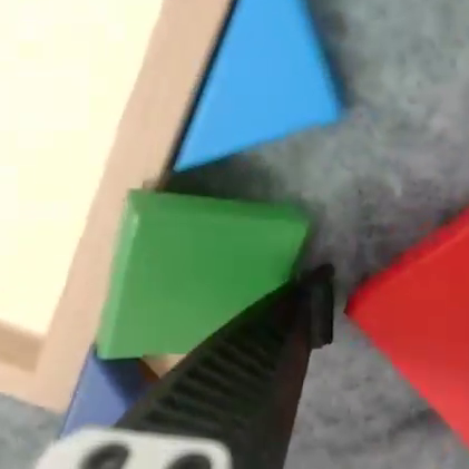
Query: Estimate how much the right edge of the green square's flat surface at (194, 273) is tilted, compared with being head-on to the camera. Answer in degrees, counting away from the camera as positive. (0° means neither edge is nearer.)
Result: 4
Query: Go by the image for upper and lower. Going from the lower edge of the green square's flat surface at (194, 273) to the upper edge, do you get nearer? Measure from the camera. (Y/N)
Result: Y
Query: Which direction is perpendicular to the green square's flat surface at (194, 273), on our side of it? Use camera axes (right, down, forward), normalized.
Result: (0.10, 0.55, -0.83)
